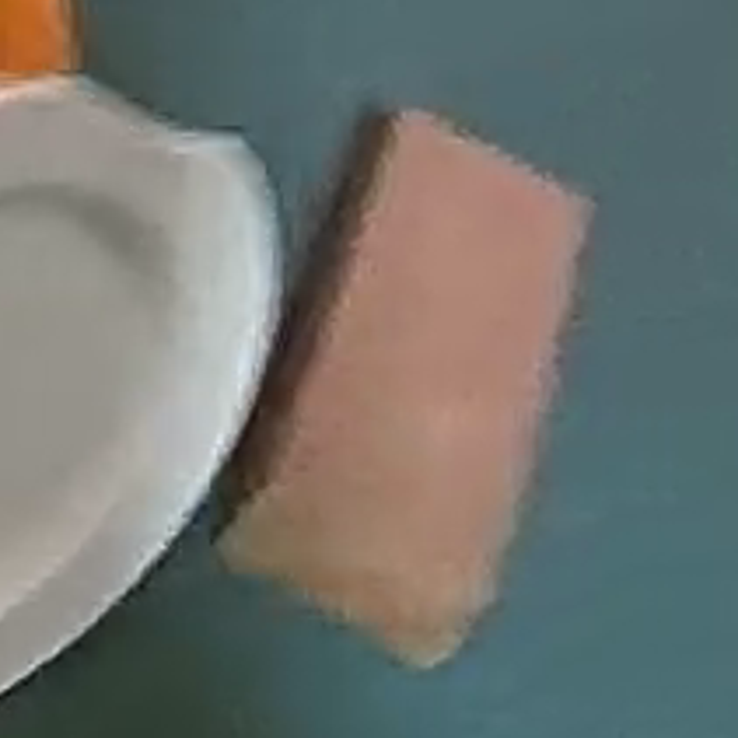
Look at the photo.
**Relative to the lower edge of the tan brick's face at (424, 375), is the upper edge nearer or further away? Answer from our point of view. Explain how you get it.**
Normal (right, down, forward): [0.44, -0.56, -0.71]
Result: Further away.

